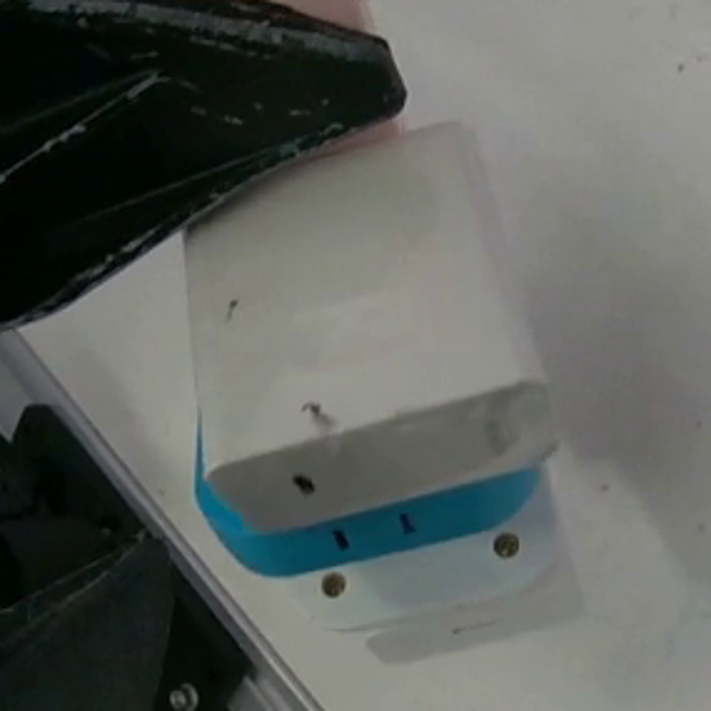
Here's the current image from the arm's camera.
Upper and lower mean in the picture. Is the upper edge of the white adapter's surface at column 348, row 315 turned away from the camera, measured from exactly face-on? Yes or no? yes
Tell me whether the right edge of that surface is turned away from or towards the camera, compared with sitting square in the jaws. towards the camera
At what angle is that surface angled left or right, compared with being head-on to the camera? 20° left
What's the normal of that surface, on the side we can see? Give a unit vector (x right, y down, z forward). (-0.29, -0.46, -0.84)
